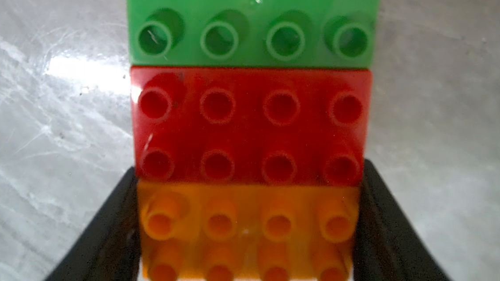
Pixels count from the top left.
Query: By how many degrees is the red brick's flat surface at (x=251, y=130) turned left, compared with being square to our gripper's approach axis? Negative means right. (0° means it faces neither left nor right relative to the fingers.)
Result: 1
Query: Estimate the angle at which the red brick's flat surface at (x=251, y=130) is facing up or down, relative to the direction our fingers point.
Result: 17° up
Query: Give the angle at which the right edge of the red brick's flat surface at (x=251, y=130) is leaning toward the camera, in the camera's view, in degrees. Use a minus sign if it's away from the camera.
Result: -4
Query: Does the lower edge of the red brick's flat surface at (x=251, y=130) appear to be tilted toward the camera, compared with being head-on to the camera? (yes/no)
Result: no
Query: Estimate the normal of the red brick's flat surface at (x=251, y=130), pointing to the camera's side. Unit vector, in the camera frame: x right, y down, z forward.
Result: x=0.05, y=0.52, z=-0.85
